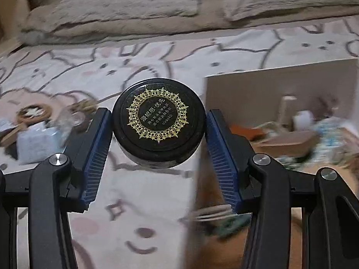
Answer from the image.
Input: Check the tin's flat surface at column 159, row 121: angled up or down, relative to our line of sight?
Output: Up.
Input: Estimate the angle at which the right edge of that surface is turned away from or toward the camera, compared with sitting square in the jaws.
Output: 1° toward the camera.
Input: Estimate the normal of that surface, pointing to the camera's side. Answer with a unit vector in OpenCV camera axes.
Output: [0.06, -0.41, -0.91]
